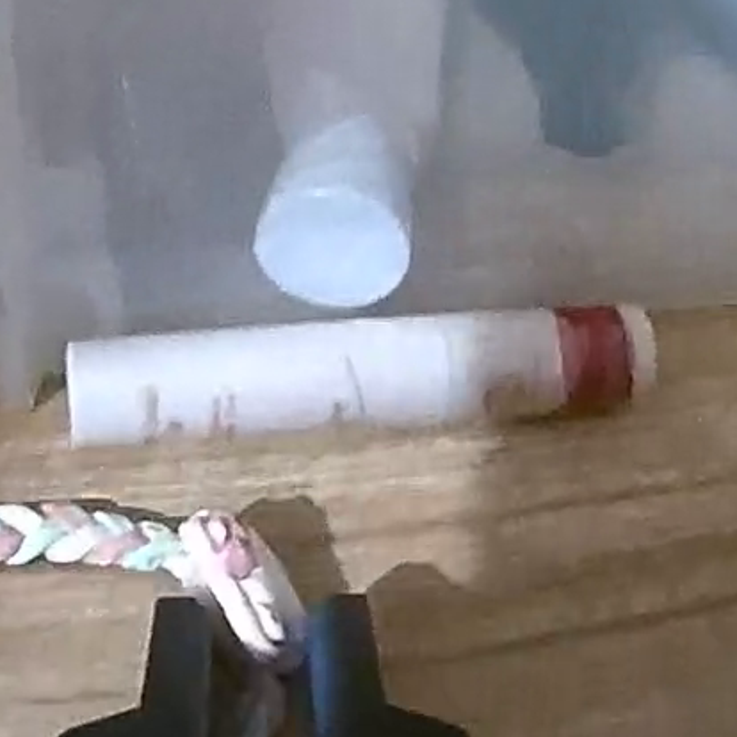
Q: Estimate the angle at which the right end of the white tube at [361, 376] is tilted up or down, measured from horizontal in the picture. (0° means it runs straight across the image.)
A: 4 degrees up
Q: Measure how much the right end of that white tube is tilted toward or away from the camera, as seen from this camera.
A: 16 degrees away
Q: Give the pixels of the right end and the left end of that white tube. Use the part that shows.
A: [654, 353] and [67, 397]
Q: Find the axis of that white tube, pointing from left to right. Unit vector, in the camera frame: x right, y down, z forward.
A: [0.96, -0.07, 0.27]
